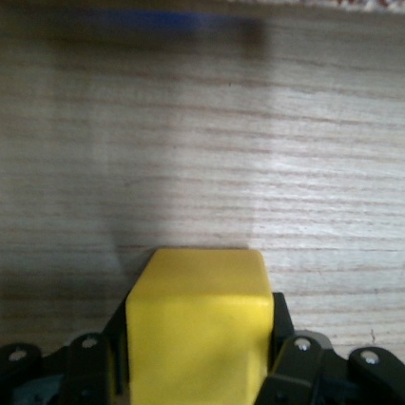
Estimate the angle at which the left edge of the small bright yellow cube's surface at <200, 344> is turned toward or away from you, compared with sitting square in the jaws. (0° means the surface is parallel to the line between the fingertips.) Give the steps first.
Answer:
Normal (right, down, forward): x=-0.02, y=0.17, z=-0.98
Line between the fingertips: x=1.00, y=-0.01, z=-0.07
Result: 3 degrees toward me.
